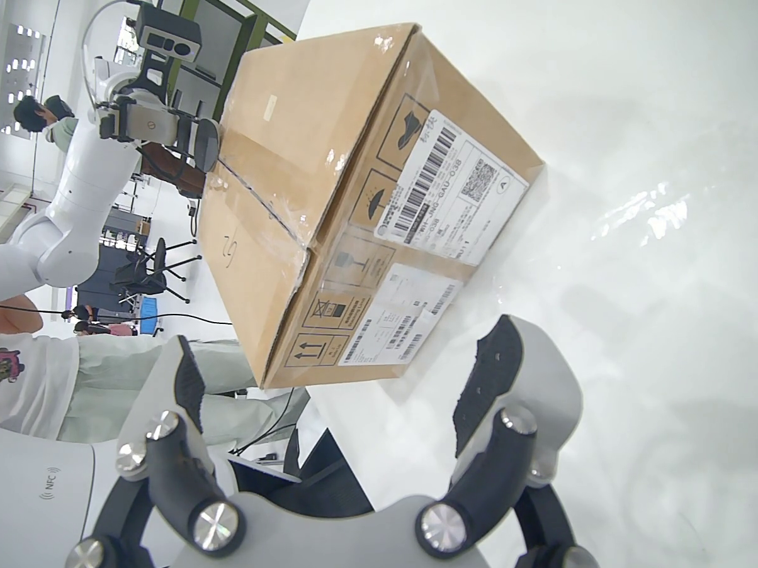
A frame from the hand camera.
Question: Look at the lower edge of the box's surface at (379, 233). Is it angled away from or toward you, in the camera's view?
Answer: away from me

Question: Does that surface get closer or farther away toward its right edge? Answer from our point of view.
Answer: farther away

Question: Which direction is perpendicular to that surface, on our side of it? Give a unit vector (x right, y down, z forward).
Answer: [0.50, 0.52, -0.69]

